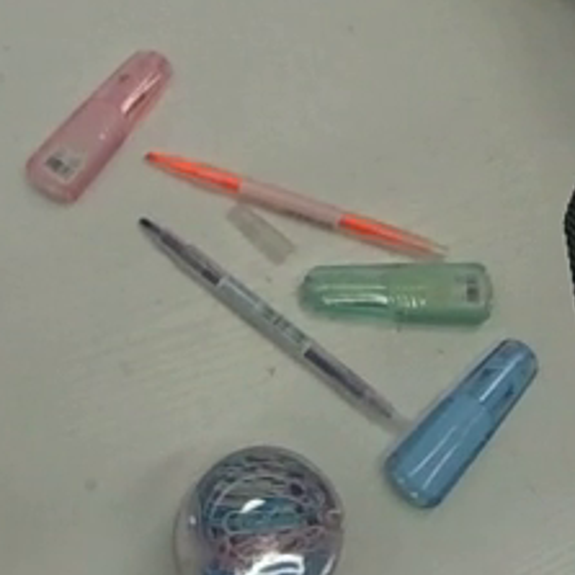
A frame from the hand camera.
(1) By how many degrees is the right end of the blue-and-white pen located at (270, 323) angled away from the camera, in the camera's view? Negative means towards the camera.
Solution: -2
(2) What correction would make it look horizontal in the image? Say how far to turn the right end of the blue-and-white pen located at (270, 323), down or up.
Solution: turn it up by 38 deg
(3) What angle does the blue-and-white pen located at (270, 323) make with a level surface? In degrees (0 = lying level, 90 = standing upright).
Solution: 0 deg
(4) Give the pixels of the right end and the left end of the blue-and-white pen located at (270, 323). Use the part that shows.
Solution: (405, 427) and (139, 221)
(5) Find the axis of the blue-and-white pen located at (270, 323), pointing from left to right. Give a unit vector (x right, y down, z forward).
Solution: (0.80, 0.60, -0.04)
